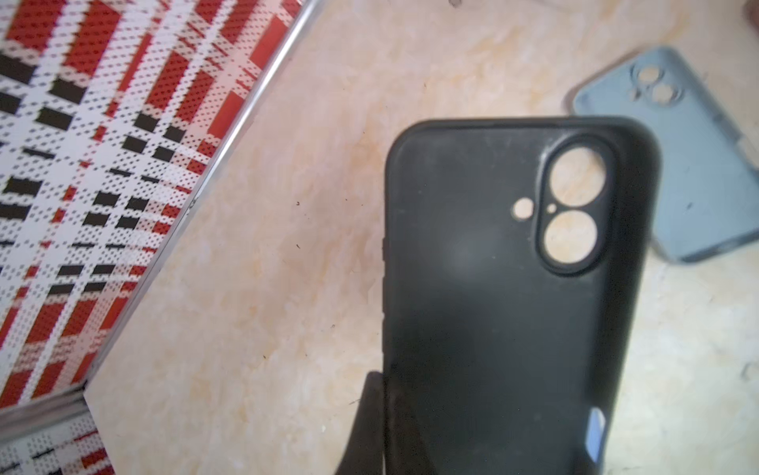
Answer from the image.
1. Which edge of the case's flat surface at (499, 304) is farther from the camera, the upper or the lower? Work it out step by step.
Normal (right, down, forward): [-0.04, 0.23, -0.97]
Result: the lower edge
